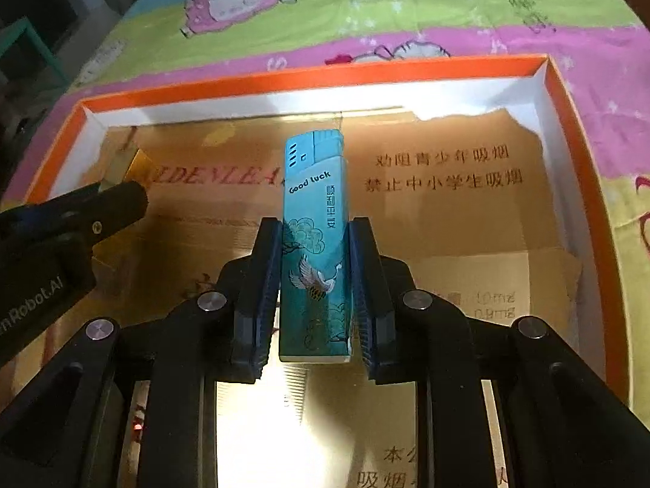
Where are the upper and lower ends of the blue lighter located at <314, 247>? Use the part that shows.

<313, 129> and <315, 363>

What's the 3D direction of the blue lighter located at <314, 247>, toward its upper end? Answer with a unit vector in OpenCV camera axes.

x=-0.02, y=-0.94, z=0.34

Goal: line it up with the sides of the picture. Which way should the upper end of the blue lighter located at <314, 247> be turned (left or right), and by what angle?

0°.

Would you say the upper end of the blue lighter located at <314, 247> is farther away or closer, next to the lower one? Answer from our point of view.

Farther away.

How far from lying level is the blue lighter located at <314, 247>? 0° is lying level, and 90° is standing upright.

4°.

